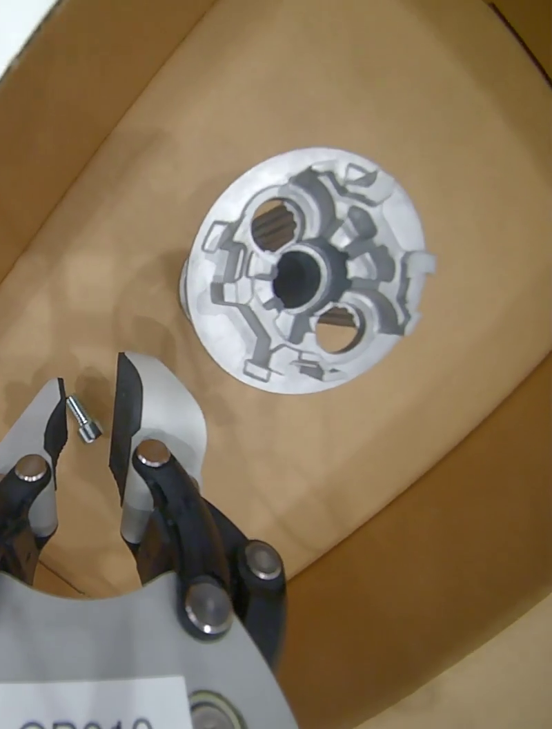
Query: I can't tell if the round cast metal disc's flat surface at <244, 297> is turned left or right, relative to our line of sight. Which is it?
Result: Right.
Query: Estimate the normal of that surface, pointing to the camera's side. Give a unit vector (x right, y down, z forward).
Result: [0.38, 0.26, -0.89]
